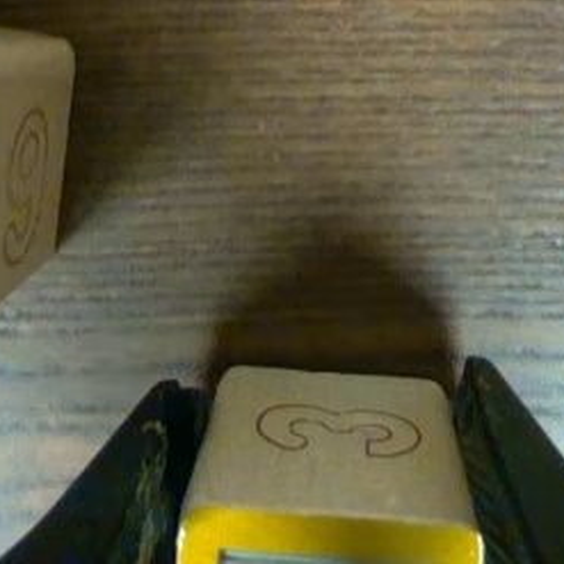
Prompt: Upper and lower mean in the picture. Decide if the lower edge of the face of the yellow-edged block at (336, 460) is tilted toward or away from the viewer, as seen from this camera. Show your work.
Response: Normal (right, down, forward): (0.02, -0.91, -0.42)
Result: toward

